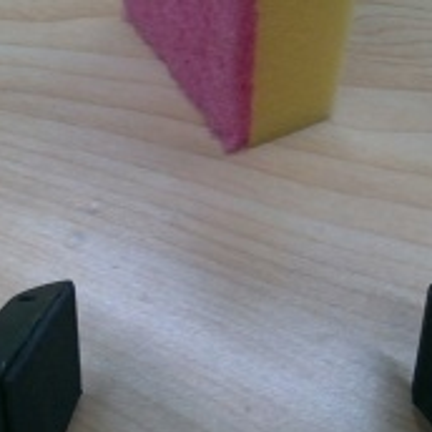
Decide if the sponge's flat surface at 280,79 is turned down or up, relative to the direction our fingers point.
down
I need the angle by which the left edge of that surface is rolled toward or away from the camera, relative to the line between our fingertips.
toward the camera by 25°
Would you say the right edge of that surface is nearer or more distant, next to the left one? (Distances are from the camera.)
more distant
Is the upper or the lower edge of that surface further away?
the lower edge
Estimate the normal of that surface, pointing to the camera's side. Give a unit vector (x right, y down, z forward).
[0.43, 0.68, -0.60]
